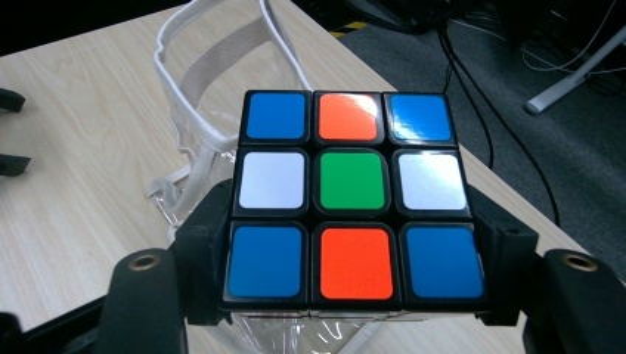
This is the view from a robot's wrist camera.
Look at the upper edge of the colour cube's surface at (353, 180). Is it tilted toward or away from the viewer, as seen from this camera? away from the viewer
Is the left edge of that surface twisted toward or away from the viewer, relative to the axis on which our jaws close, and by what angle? 0°
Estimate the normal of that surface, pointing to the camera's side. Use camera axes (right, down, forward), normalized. [0.02, -0.48, -0.88]
